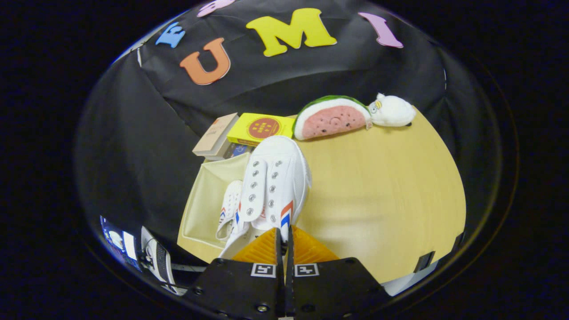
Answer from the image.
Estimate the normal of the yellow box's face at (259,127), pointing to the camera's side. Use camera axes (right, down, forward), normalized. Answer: [-0.01, -0.49, -0.87]
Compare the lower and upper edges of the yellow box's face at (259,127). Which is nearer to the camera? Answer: the lower edge
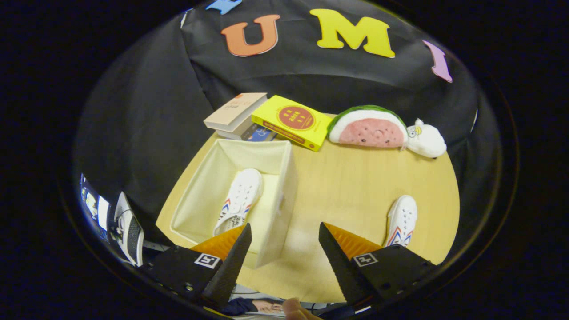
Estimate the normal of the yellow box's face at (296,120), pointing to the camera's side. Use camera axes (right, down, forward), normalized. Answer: [0.14, -0.42, -0.90]
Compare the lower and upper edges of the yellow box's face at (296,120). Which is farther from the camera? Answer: the upper edge
